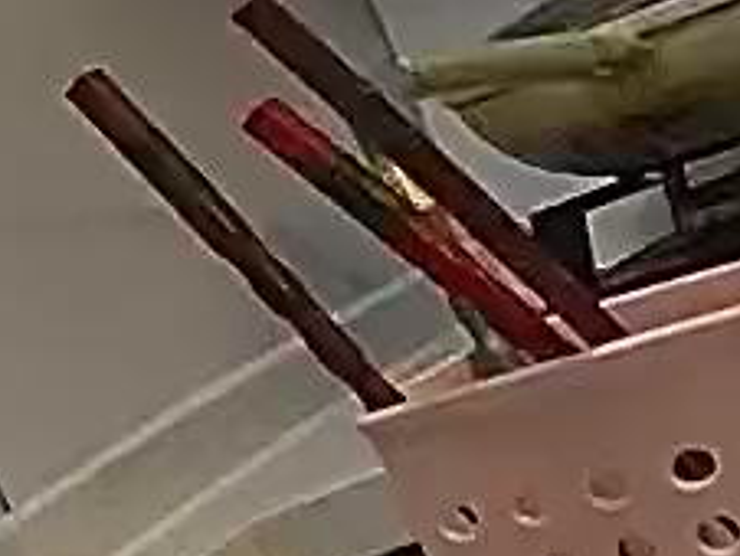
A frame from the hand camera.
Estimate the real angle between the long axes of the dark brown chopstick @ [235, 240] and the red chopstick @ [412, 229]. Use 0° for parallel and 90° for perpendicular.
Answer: 8 deg.
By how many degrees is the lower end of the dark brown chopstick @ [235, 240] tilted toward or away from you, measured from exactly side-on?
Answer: 6 deg toward.
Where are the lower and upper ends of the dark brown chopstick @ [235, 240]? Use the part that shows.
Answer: [393, 408] and [76, 76]
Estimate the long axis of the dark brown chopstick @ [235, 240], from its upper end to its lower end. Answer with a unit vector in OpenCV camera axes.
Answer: x=0.66, y=0.75, z=-0.04
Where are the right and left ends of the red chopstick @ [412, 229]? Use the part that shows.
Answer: [567, 359] and [255, 104]
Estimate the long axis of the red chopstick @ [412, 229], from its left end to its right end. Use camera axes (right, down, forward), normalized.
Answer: x=0.74, y=0.66, z=-0.10
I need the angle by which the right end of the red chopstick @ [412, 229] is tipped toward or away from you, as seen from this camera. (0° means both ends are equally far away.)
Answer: 6 deg toward.
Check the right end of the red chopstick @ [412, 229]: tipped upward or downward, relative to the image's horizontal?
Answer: Down.
